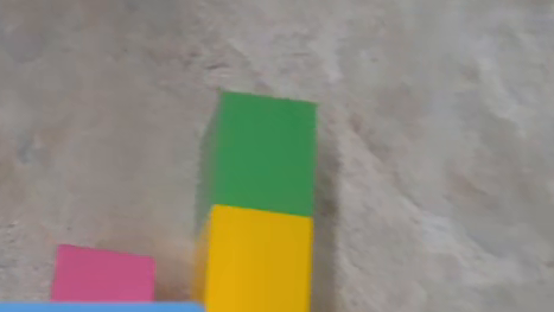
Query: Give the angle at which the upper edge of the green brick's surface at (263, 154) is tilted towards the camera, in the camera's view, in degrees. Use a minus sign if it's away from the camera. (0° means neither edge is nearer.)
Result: -28
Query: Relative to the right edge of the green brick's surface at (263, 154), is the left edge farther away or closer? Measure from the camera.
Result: closer
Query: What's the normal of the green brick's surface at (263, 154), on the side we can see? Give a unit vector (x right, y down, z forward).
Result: [0.25, -0.46, -0.85]
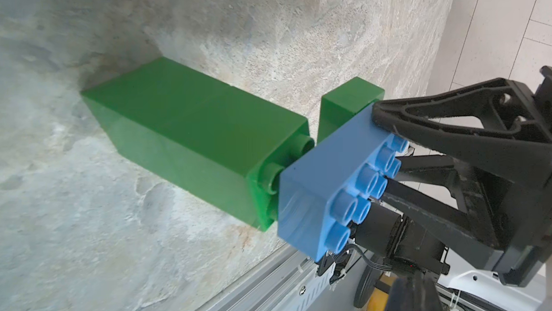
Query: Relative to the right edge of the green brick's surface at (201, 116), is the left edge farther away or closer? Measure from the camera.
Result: farther away
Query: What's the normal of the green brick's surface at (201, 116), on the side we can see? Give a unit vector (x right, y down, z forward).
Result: [-0.14, -0.67, -0.73]
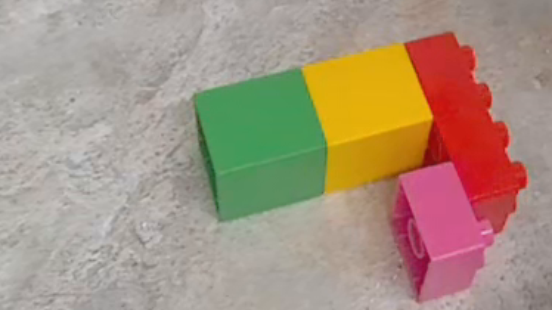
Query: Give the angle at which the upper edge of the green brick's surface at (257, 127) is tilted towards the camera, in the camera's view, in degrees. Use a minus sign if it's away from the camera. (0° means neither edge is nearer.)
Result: -31
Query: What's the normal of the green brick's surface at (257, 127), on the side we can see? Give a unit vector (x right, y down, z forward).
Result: [-0.01, -0.49, -0.87]
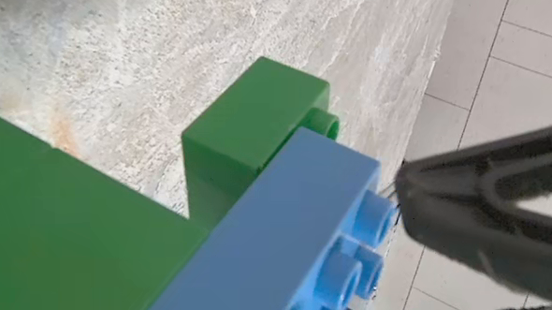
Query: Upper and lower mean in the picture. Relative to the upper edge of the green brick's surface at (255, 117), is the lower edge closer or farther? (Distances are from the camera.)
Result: closer
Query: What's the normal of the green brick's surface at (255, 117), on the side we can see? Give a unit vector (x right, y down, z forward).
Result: [0.01, -0.64, -0.77]
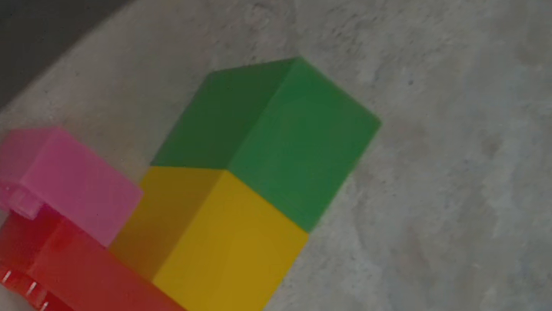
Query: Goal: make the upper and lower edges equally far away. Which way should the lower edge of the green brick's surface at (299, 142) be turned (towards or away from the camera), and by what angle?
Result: turn it 1° away from the camera
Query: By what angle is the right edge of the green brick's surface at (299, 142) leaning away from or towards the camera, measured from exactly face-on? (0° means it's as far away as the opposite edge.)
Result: 46° away
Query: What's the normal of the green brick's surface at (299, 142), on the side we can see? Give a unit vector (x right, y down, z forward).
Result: [0.70, 0.00, -0.71]
